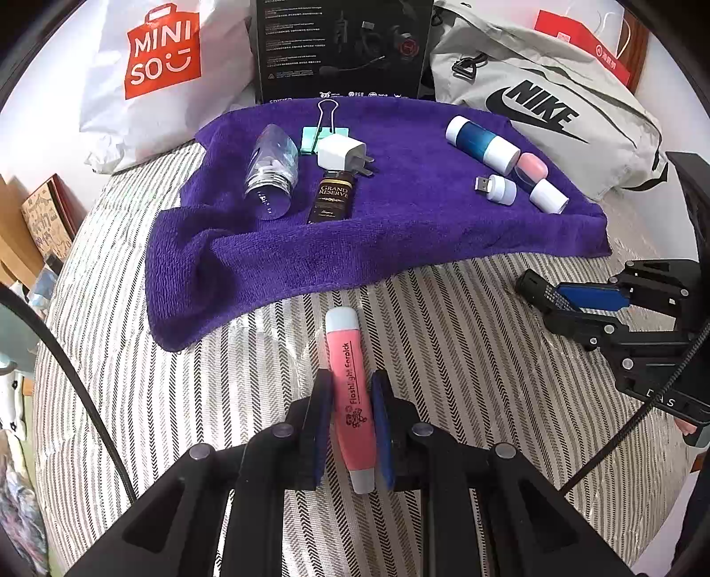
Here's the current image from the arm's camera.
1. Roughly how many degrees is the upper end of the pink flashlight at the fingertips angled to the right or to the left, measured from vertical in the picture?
To the left by 8 deg.
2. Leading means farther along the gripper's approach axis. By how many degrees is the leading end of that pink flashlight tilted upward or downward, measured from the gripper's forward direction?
Upward by 51 deg.
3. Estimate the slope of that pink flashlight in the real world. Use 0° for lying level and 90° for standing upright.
4 deg.
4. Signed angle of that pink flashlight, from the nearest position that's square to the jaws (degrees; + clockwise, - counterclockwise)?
-10
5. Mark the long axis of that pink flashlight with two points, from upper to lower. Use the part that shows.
[338, 307] and [365, 494]
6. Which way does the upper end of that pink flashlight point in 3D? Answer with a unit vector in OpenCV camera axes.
(-0.15, -0.87, 0.46)
